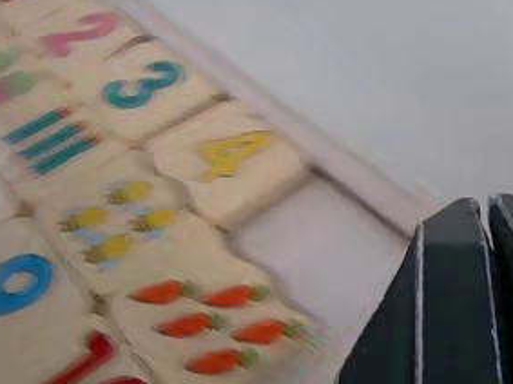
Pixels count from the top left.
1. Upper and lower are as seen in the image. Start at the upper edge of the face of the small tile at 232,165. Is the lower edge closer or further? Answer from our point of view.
closer
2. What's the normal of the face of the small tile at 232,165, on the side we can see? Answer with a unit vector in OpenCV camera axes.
(-0.17, -0.69, -0.71)
